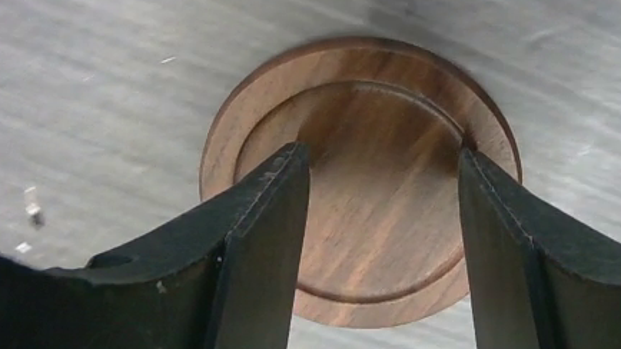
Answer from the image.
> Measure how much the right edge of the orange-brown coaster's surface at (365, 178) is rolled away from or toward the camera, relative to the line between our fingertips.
0°
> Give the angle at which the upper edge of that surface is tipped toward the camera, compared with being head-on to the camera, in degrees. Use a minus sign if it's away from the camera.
29
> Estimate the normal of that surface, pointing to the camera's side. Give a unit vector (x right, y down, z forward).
(-0.12, 0.47, -0.87)
